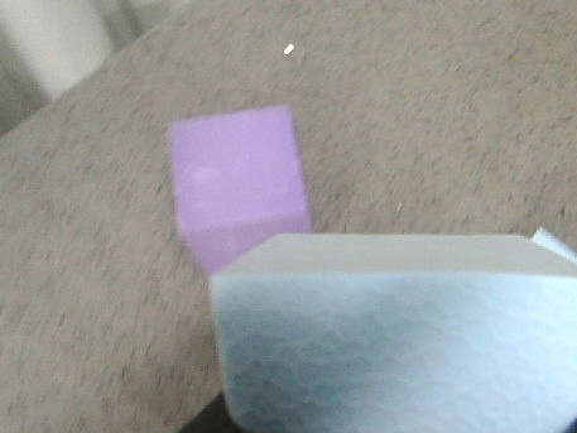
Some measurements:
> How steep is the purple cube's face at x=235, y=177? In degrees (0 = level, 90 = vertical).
1 degree
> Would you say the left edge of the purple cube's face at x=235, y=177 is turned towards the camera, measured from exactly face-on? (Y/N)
N
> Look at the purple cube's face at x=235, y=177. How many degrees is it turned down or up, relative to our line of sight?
29 degrees up
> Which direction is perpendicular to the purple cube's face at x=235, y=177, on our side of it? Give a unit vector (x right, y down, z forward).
x=-0.10, y=-0.43, z=-0.90
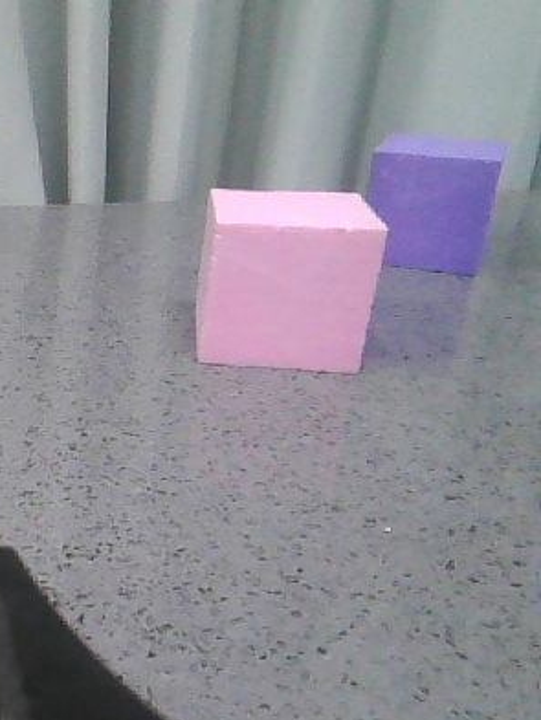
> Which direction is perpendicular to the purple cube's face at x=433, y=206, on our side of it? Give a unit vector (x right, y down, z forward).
x=-0.25, y=0.34, z=-0.91
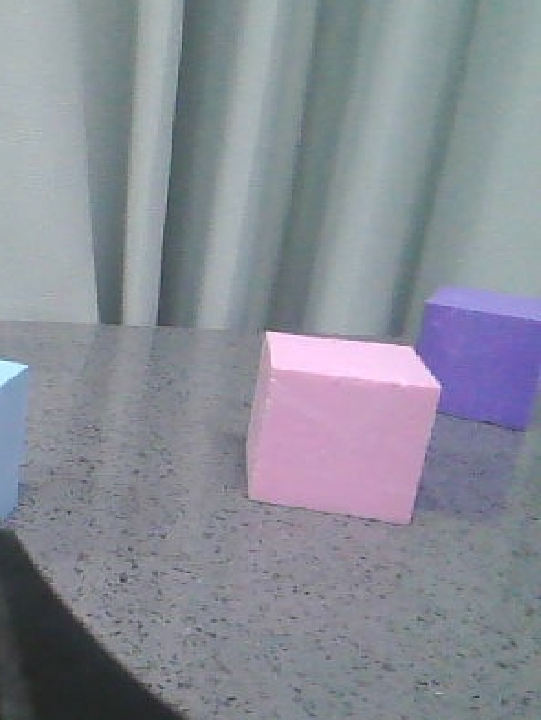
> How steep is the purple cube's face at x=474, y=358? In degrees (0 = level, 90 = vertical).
90 degrees
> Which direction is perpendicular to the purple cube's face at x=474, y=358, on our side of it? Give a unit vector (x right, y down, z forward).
x=-0.29, y=0.22, z=-0.93
